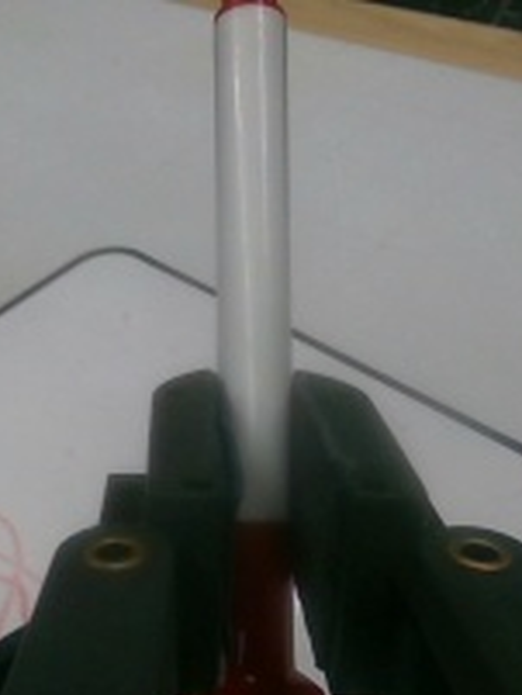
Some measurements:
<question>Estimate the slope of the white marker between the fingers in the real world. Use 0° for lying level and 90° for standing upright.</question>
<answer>37°.</answer>
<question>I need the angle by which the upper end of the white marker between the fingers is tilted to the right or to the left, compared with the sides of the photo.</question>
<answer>1° to the left.</answer>
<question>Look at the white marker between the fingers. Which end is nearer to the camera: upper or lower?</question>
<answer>The lower end.</answer>
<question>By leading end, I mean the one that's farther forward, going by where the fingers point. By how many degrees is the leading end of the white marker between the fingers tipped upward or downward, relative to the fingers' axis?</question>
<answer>67° upward.</answer>
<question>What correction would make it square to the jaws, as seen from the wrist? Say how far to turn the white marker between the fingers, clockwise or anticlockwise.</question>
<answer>Turn it 1° clockwise.</answer>
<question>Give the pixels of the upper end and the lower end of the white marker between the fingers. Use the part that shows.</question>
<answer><251, 0> and <260, 520></answer>
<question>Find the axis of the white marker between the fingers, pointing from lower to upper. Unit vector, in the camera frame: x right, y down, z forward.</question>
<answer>(-0.02, -0.99, 0.17)</answer>
